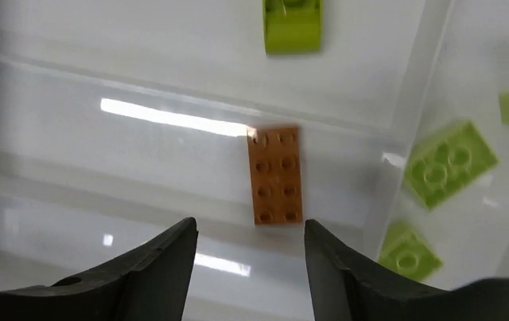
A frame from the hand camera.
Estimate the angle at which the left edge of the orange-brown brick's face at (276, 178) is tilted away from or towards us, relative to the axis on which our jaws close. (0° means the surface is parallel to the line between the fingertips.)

Away from us by 8 degrees

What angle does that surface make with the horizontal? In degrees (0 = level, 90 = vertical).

5 degrees

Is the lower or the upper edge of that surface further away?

The lower edge

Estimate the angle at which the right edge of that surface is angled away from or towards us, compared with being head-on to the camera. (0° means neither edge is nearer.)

Towards us by 6 degrees

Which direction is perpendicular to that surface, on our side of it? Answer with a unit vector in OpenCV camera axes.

x=-0.17, y=0.09, z=-0.98

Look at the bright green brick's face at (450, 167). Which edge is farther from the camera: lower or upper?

The lower edge

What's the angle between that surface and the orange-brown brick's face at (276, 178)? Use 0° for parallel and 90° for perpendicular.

5 degrees

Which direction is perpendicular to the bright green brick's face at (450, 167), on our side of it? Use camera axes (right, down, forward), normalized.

x=-0.08, y=0.11, z=-0.99

